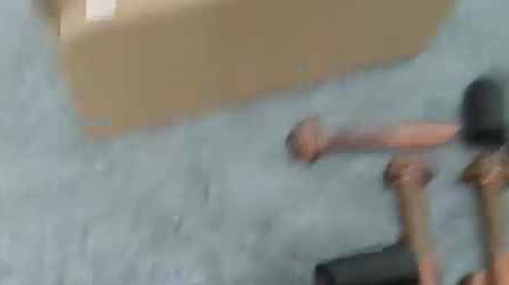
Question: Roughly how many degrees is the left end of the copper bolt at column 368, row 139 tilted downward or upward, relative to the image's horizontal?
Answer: downward by 3 deg

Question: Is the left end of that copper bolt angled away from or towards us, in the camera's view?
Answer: towards us

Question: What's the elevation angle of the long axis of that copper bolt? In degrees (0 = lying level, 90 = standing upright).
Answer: 6 deg

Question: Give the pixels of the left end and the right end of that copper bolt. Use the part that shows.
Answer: column 287, row 143 and column 459, row 135

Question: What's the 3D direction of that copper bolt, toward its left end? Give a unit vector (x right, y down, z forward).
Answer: [-0.95, 0.02, -0.31]

